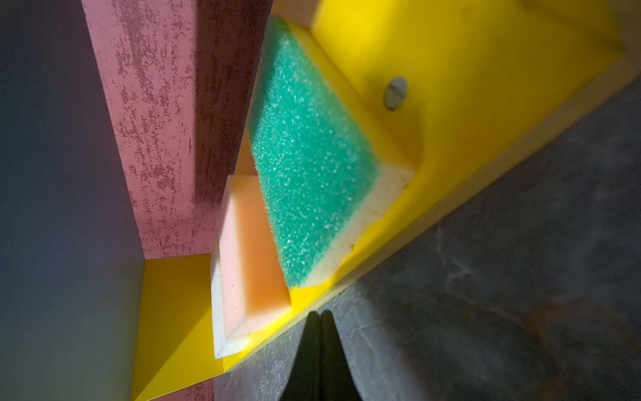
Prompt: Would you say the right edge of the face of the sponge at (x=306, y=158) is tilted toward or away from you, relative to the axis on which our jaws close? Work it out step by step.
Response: Normal (right, down, forward): x=-0.83, y=0.01, z=-0.56
Line between the fingertips: x=1.00, y=0.00, z=0.03
Result: toward me

